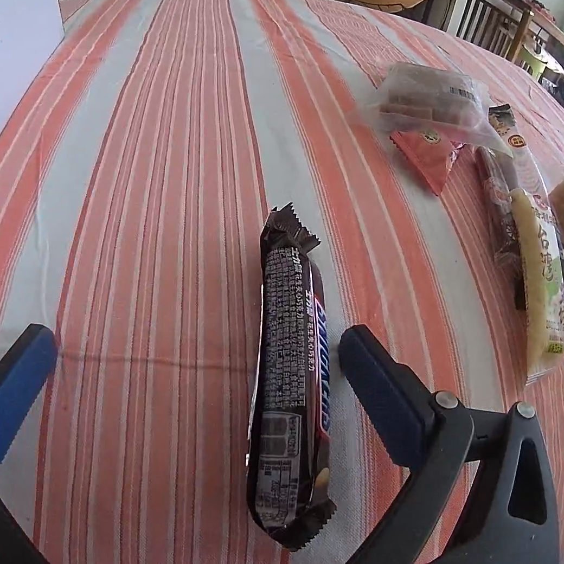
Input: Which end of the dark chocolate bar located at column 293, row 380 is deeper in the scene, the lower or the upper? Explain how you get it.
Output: Ends: upper column 288, row 204; lower column 278, row 550
Axis, lower to upper (right, down, forward): (-0.02, -0.89, 0.46)
Result: Upper
